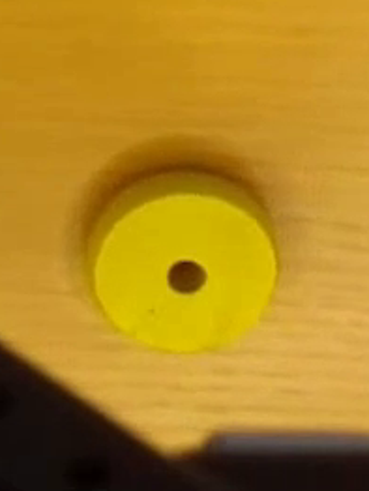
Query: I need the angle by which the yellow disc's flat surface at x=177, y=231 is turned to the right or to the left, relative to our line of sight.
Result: right by 5°
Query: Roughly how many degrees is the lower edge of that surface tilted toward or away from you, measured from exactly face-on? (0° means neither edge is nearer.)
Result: away by 28°
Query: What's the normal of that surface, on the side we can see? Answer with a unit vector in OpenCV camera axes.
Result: x=0.08, y=0.48, z=-0.88
